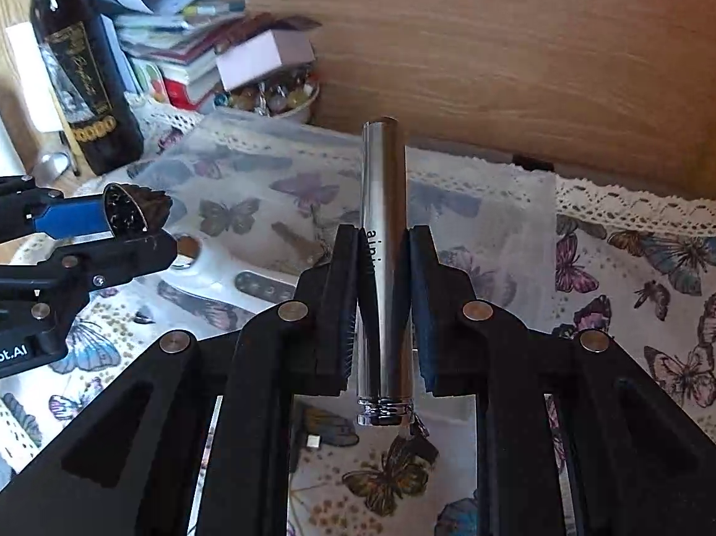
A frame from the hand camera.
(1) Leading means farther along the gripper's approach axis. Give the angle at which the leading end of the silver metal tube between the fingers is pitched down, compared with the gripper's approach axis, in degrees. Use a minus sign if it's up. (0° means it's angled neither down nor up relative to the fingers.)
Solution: -41
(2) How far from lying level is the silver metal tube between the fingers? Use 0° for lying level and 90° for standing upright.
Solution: 18°
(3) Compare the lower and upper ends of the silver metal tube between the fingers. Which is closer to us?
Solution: lower
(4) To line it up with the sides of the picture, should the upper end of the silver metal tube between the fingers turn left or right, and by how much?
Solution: turn it right by 1°
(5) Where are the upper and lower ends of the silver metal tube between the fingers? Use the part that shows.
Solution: (382, 118) and (386, 425)
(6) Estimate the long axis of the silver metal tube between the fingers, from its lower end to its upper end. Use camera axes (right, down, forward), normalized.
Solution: [0.02, -0.96, 0.28]
